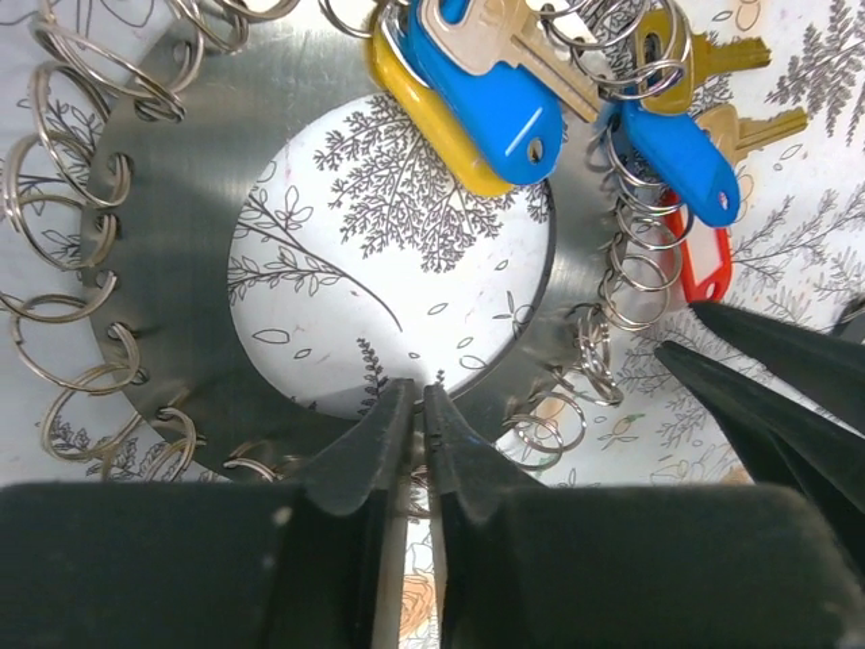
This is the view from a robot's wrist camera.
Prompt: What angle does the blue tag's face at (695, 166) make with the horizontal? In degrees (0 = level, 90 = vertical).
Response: 18 degrees

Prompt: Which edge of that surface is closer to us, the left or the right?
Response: the left edge

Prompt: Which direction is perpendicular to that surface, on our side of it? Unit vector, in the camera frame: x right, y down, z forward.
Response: (0.44, 0.14, -0.89)

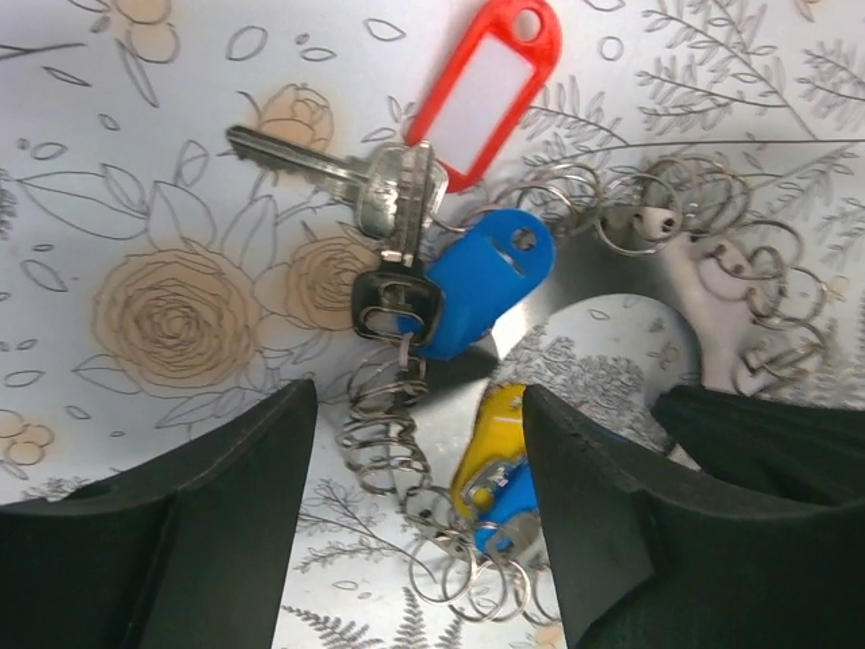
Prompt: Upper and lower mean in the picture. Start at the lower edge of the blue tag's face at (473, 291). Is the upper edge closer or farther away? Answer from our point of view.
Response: closer

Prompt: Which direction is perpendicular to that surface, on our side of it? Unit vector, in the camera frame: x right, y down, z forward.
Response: (-0.20, 0.29, -0.94)

